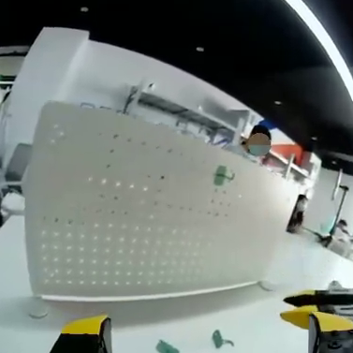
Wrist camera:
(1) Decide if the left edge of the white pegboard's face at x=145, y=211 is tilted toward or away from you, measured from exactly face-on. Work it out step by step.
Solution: Normal (right, down, forward): (0.42, 0.17, -0.89)
Result: Toward.
